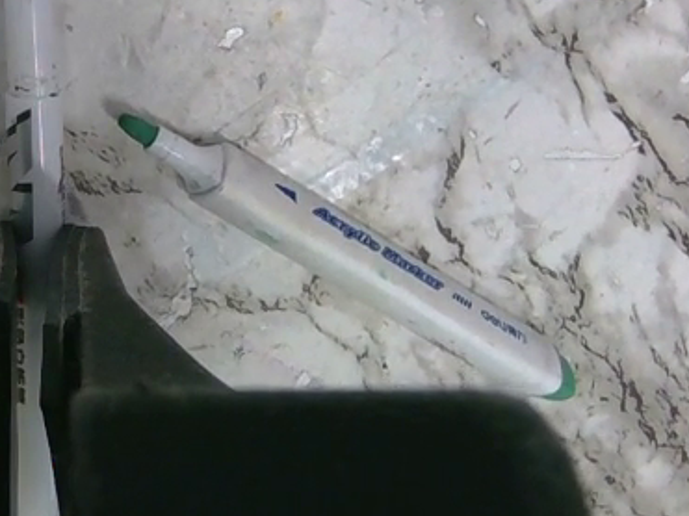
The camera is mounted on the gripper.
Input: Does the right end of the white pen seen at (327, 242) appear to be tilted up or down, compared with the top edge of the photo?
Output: down
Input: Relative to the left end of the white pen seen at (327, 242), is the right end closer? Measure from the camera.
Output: no
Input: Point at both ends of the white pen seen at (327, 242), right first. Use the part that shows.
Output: (574, 391) and (120, 116)
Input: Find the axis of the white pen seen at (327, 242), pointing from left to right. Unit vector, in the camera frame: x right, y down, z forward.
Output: (0.73, 0.45, 0.51)
